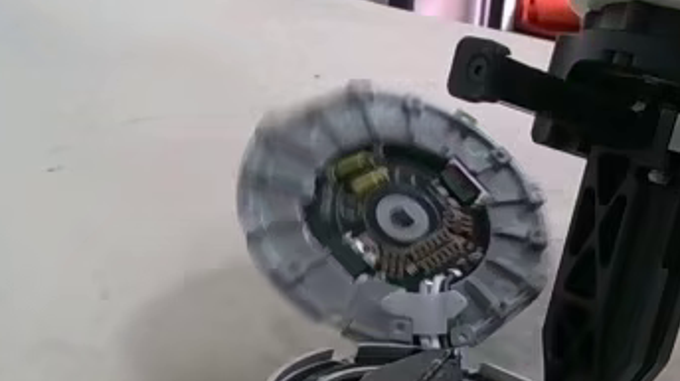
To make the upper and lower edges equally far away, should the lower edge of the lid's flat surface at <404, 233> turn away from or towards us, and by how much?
turn it away from us by 6 degrees
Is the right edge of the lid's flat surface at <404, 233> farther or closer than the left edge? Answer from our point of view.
farther
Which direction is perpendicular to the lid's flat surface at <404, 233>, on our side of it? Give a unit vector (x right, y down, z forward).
(0.08, -0.15, -0.99)
